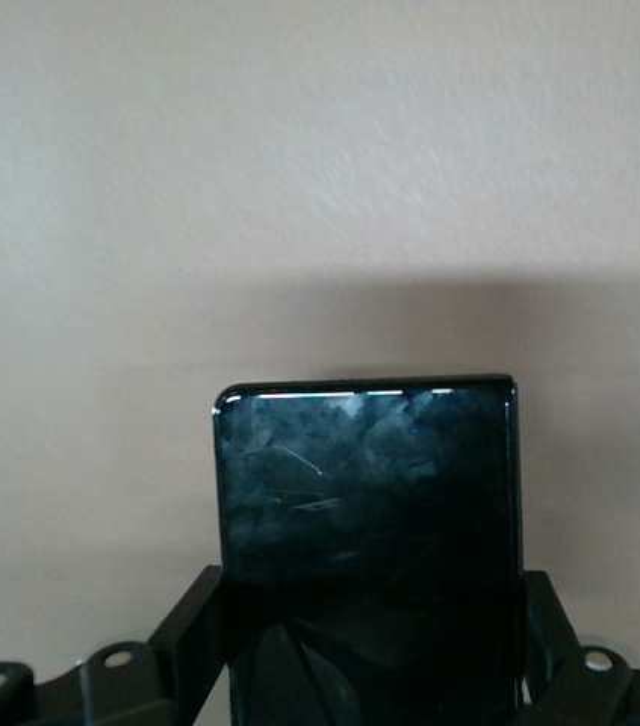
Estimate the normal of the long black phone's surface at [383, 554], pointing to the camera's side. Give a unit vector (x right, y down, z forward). x=-0.18, y=0.03, z=-0.98
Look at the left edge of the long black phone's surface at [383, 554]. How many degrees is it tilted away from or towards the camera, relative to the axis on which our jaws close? 1 degree away from the camera
